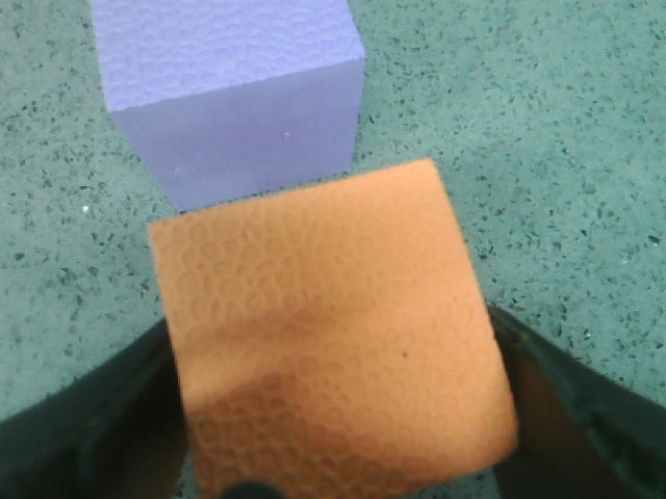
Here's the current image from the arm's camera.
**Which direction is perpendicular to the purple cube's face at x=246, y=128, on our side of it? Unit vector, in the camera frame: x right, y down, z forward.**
x=0.27, y=0.92, z=-0.29

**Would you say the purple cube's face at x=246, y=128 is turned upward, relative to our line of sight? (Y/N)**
N

